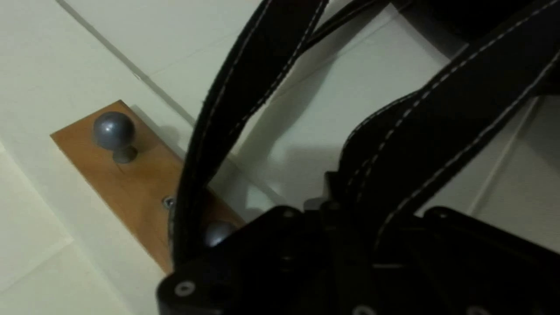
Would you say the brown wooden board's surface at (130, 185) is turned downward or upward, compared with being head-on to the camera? Up.
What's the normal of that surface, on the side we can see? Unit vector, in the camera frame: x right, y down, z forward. [0.15, -0.55, -0.82]
